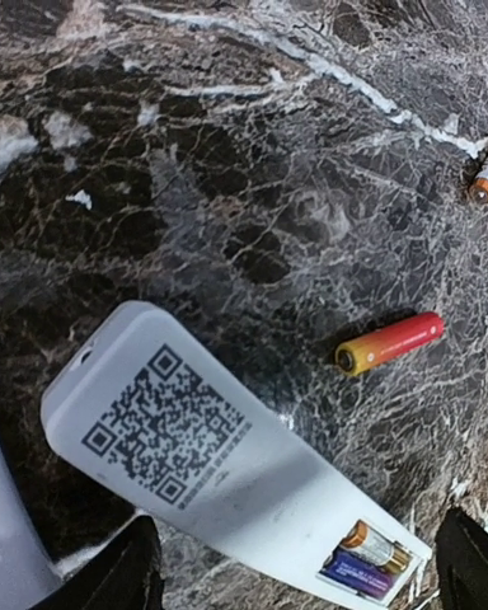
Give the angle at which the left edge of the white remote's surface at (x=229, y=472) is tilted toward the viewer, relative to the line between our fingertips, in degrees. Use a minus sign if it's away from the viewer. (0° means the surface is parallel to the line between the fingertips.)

36

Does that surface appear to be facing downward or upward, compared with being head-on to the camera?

Downward

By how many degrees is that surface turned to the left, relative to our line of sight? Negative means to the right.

-31

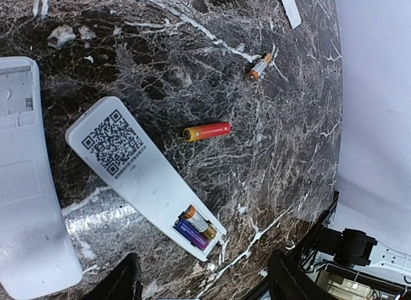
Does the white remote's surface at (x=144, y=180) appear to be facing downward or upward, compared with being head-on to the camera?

Downward

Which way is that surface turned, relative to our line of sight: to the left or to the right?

To the right

